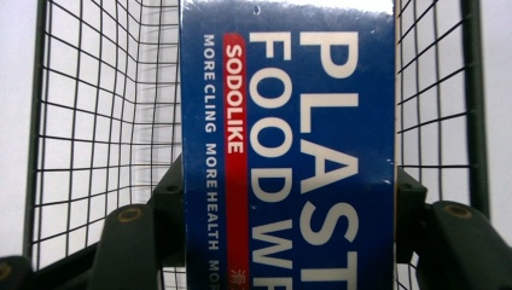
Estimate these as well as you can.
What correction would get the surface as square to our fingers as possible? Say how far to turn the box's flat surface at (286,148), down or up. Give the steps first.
Normal (right, down, forward): (-0.02, 0.09, -1.00)
Fingers: (-0.01, -0.31, 0.95)
Result: Turn it down by 13°.
